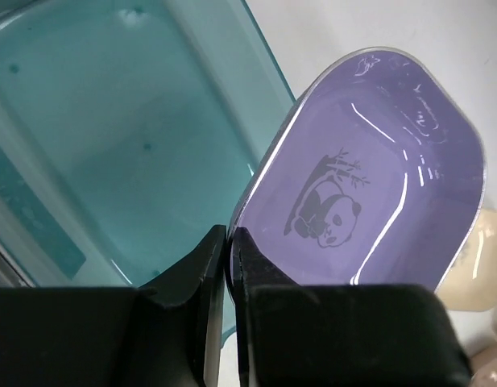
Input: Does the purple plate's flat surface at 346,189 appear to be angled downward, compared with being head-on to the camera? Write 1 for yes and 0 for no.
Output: 1
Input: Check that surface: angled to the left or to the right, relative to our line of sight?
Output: to the right
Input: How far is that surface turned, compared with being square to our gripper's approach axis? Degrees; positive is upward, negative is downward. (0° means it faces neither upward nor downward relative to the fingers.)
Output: 41
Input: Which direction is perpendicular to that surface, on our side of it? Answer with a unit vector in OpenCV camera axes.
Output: x=0.31, y=0.15, z=-0.94
